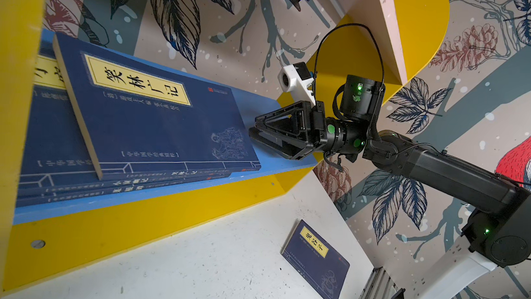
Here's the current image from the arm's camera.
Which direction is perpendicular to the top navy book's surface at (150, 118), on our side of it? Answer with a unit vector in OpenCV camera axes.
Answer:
(0.67, -0.50, -0.55)
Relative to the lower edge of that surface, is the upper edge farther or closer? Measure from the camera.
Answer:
farther
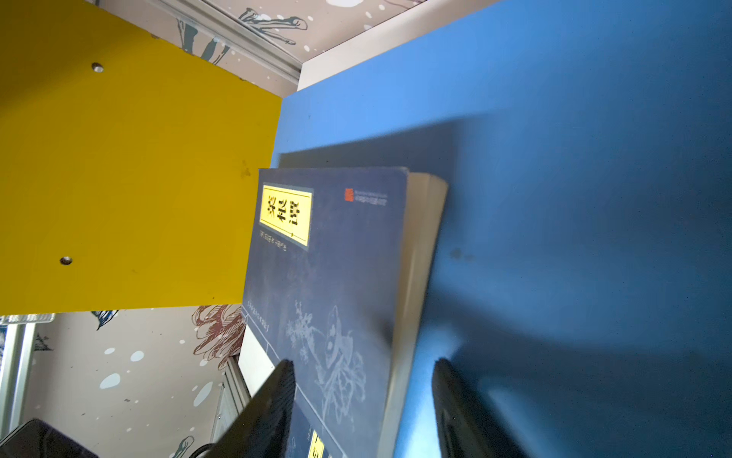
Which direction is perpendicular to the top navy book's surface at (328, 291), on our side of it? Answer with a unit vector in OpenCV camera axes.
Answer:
(-0.75, -0.07, -0.65)
